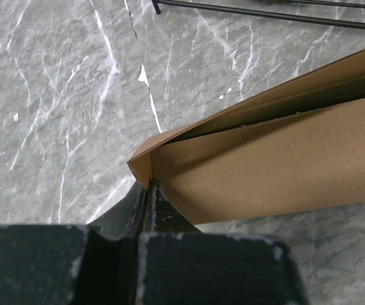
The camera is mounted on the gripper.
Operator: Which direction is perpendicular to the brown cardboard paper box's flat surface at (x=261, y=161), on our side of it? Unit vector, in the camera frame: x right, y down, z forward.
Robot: [-0.16, -0.07, -0.98]
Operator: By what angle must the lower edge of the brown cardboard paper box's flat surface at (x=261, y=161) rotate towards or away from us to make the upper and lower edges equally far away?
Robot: turn it away from us by 2 deg
